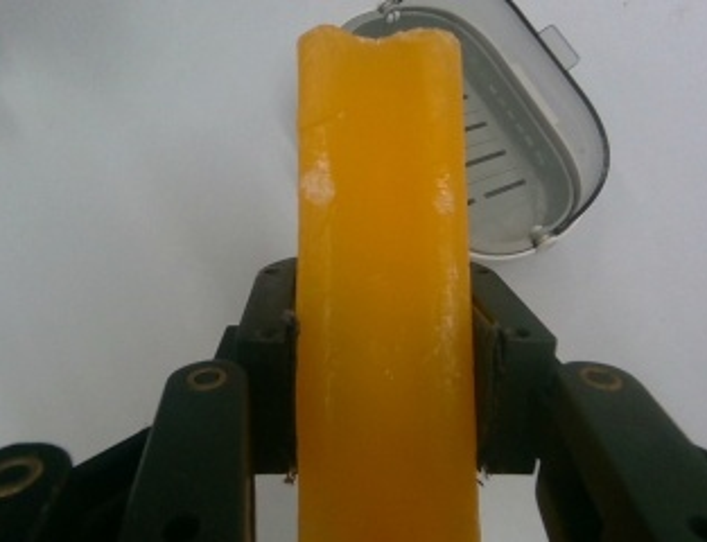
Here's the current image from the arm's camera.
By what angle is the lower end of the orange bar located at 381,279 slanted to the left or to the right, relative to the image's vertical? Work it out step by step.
Ends: lower 390,541; upper 370,22
Result: Right by 2 degrees

